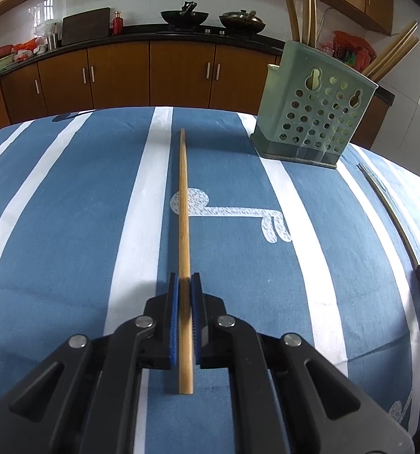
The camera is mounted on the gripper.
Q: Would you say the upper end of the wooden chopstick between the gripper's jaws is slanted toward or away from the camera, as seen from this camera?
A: Away from the camera.
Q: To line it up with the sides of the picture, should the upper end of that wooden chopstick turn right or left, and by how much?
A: Turn it right by 1 degree.
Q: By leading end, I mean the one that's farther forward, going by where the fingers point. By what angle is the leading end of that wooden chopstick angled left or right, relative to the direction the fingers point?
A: 0 degrees.
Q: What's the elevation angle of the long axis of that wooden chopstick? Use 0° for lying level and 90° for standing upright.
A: 2 degrees.
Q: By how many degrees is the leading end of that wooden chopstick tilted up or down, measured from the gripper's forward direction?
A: Up by 34 degrees.
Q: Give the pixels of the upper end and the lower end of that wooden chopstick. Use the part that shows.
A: (182,128) and (185,394)
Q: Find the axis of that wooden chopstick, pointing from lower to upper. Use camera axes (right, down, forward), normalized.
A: [-0.09, -0.76, 0.64]
